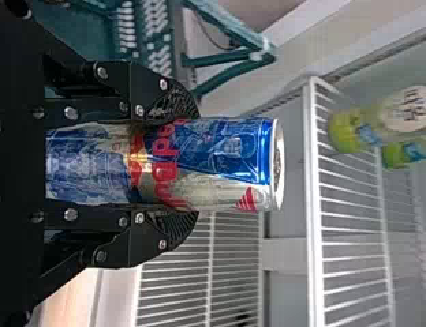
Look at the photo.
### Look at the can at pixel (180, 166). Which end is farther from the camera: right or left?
left

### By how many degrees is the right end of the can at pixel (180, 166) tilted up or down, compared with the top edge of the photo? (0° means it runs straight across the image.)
up by 1°

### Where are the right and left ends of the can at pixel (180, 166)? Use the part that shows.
(283, 164) and (46, 169)

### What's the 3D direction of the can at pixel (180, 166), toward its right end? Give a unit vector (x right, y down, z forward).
[0.96, -0.02, -0.28]

